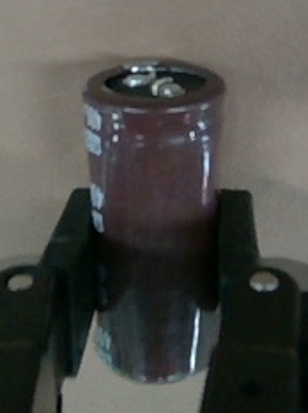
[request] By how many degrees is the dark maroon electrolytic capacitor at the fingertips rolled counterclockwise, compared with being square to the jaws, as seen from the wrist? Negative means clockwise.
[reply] 1
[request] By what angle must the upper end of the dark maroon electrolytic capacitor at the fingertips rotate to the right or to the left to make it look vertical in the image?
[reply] Turn it 3° right.
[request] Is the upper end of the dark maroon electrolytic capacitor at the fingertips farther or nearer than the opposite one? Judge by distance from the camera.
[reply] Nearer.
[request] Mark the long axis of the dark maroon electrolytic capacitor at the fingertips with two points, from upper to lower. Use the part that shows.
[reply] (144,59) and (161,382)
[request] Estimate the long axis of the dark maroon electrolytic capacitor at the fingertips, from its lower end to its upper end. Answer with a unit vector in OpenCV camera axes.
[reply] [-0.06, -0.91, -0.41]
